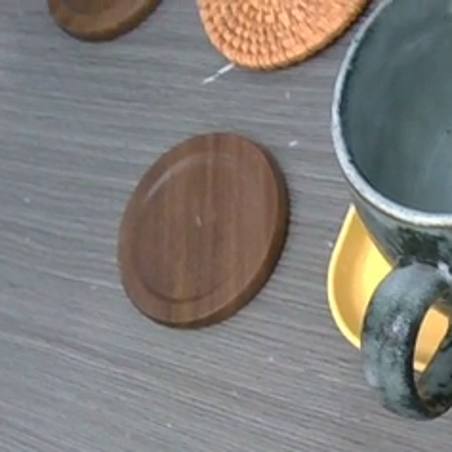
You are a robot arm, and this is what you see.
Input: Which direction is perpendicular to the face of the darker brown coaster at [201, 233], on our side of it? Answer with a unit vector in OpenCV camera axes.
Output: (-0.60, -0.39, -0.70)
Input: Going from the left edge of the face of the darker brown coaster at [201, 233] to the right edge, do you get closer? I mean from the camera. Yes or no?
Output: yes
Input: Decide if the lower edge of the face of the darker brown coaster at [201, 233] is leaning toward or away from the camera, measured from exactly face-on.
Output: toward
